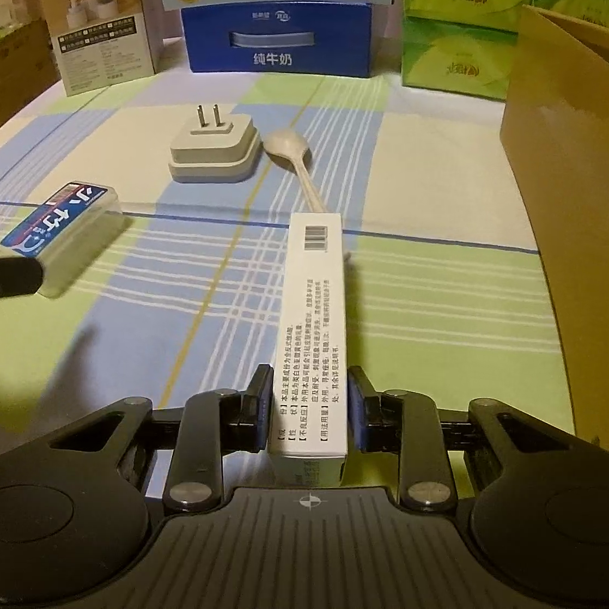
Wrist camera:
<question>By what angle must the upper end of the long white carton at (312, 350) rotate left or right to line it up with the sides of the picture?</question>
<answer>turn it 1 degree left</answer>
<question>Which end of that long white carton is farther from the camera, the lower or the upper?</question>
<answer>upper</answer>
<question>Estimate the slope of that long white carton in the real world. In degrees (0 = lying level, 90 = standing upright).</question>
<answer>5 degrees</answer>
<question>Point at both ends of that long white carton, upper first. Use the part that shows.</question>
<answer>(315, 213) and (309, 486)</answer>
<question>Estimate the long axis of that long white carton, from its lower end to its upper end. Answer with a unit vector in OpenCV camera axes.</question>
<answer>[0.03, -0.74, 0.68]</answer>
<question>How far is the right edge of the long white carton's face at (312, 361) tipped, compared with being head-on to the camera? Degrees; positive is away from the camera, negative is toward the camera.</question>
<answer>-2</answer>
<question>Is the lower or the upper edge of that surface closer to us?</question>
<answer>lower</answer>
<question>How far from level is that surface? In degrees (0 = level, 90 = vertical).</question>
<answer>5 degrees</answer>
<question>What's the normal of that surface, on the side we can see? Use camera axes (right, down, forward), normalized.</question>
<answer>[-0.05, -0.68, -0.74]</answer>
